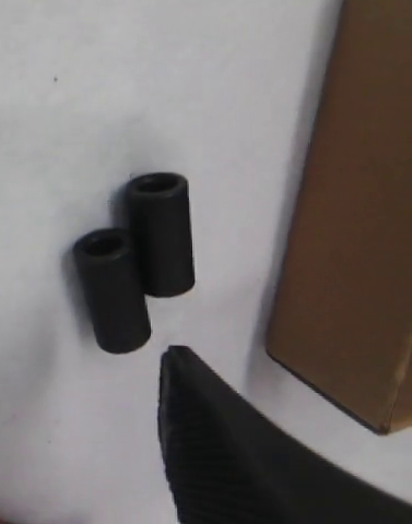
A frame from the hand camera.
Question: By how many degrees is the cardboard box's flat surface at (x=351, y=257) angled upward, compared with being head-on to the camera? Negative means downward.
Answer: -6

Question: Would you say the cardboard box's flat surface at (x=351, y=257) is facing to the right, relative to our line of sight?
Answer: No

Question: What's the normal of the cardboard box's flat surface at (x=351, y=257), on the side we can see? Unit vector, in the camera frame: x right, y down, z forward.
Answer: x=-0.87, y=0.08, z=-0.49

